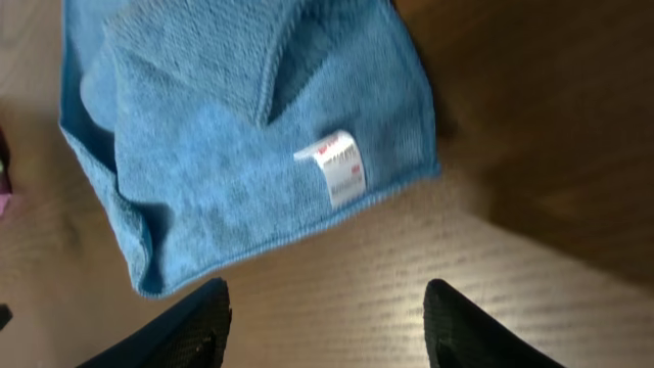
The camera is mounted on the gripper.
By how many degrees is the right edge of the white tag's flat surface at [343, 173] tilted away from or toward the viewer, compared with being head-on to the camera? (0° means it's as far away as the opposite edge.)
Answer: 29° toward the viewer
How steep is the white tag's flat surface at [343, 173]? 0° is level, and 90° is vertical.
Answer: 3°
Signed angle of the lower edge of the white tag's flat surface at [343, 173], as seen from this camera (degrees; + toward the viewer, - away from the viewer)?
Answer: -9
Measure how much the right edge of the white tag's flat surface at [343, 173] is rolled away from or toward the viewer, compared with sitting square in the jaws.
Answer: 31° toward the viewer
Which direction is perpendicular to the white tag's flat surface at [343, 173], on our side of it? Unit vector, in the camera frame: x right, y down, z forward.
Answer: x=-0.52, y=0.17, z=-0.84
